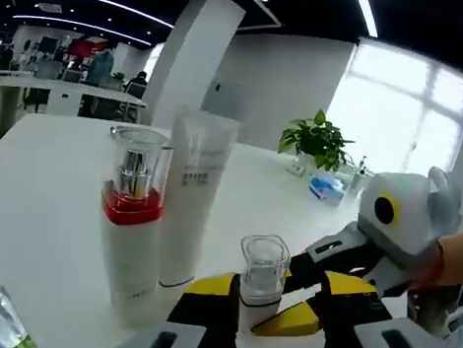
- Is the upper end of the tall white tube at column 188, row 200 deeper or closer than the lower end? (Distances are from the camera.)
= Closer.
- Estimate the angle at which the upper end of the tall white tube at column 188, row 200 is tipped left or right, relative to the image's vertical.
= Right by 11°.
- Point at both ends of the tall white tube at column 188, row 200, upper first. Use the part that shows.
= column 210, row 114 and column 176, row 288
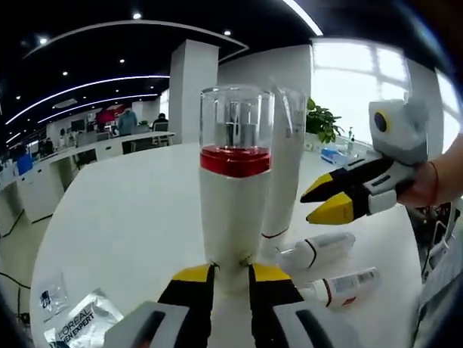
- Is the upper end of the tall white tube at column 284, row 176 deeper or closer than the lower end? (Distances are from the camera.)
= Closer.
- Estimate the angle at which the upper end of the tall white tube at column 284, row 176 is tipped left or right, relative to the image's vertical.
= Right by 8°.
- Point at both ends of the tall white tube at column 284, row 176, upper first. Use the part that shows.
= column 292, row 88 and column 266, row 262
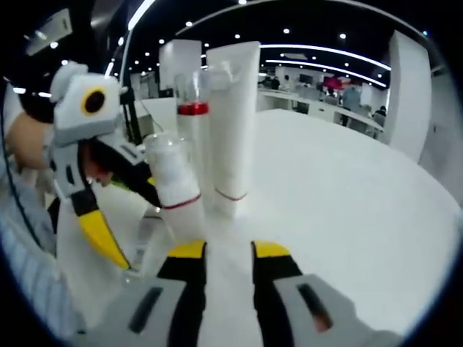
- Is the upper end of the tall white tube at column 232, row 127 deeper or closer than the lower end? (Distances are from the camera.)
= Closer.
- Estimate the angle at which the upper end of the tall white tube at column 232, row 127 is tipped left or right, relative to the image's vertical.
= 0°.
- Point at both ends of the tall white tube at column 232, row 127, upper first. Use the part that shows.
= column 232, row 40 and column 232, row 217
